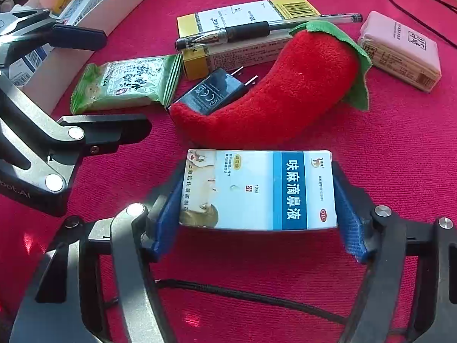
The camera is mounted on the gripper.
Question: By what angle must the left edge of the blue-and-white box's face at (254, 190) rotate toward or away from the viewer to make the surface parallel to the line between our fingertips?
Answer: Turn it toward the viewer by 1°

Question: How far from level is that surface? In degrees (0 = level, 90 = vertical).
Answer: 1°

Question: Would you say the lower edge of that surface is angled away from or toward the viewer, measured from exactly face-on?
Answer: Toward the viewer

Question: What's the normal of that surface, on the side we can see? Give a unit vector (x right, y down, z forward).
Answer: (-0.13, -0.34, -0.93)

